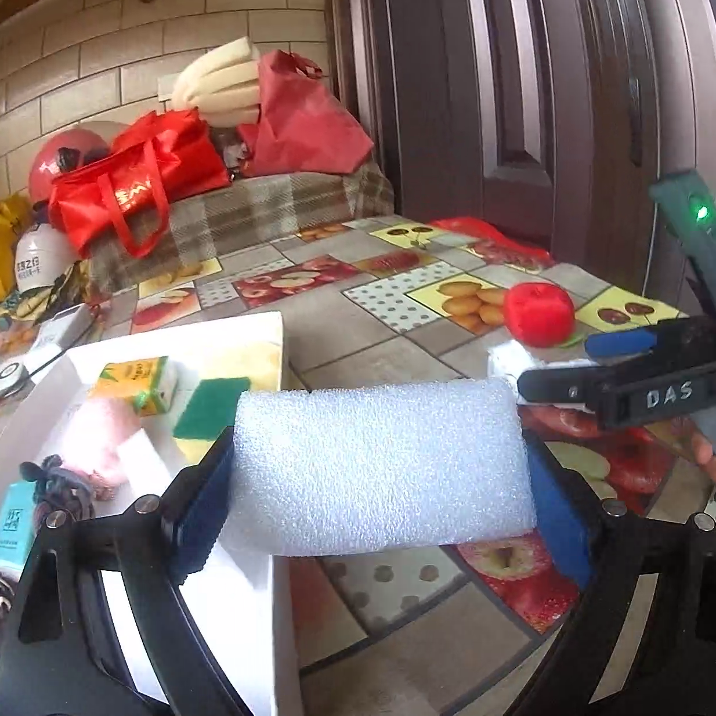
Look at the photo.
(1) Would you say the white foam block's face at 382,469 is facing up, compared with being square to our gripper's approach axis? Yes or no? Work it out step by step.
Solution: Normal (right, down, forward): x=-0.07, y=-0.43, z=-0.90
Fingers: x=0.04, y=-0.31, z=0.95
Result: Yes.
